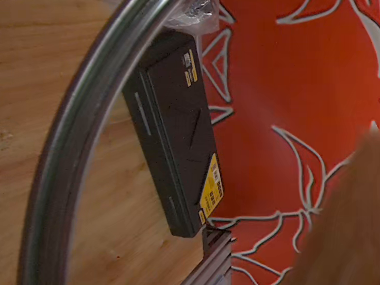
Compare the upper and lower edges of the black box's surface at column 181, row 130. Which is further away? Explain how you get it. Normal (right, down, forward): (0.86, 0.18, -0.48)
Result: The lower edge.
